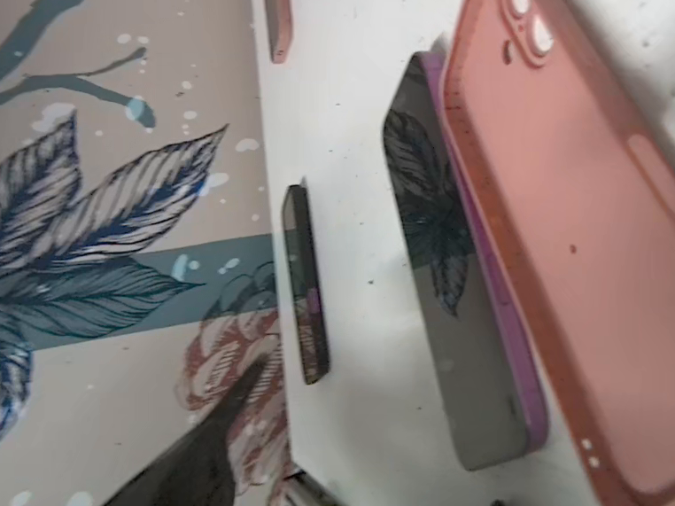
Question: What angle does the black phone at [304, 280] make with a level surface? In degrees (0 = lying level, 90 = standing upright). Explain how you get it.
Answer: Ends: lower [318, 382]; upper [290, 184]
Axis, upper to lower (right, down, forward): (0.19, 0.95, -0.24)
Up: (-0.97, 0.12, -0.22)
Result: 1 degree

